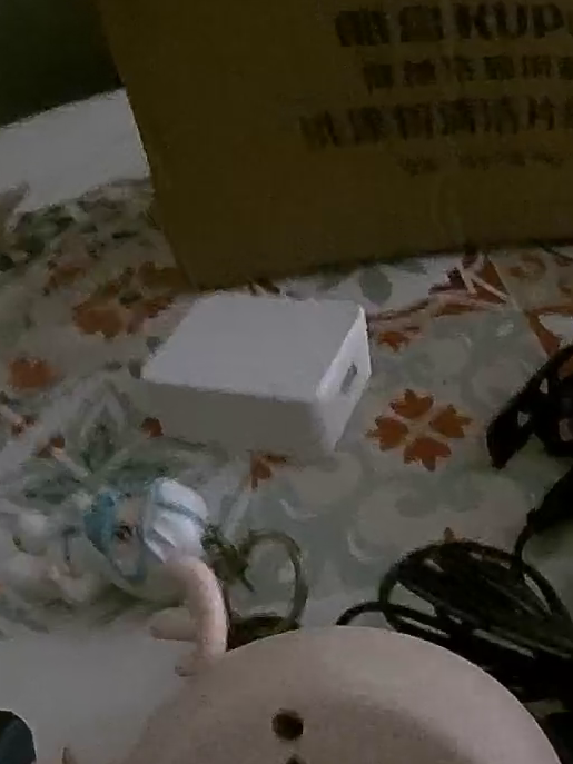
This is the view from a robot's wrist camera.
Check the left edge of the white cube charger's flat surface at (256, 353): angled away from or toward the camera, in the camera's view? away
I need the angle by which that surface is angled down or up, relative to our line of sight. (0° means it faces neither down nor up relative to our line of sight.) up by 53 deg
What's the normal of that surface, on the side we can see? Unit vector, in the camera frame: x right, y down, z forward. [-0.17, -0.75, -0.63]
